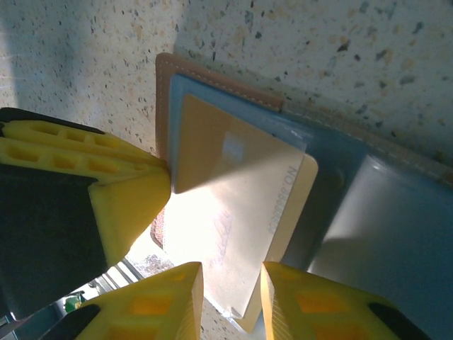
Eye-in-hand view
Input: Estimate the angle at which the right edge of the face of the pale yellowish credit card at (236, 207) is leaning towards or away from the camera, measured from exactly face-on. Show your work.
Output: Normal (right, down, forward): [-0.68, 0.28, -0.68]
Result: 45 deg towards the camera.
